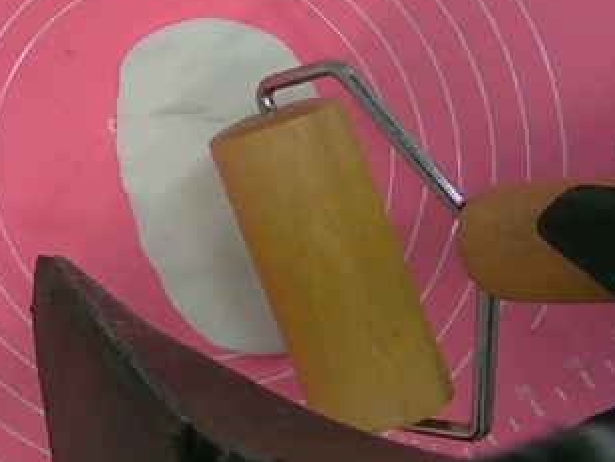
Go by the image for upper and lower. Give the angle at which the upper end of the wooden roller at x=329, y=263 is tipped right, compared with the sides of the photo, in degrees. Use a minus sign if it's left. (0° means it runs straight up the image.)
-22
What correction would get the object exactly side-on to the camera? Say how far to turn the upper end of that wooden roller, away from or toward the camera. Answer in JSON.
{"turn": "away", "degrees": 8}
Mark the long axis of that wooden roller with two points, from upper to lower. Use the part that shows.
x=269, y=112 and x=394, y=427
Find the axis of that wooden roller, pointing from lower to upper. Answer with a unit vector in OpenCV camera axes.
[-0.33, -0.94, -0.10]
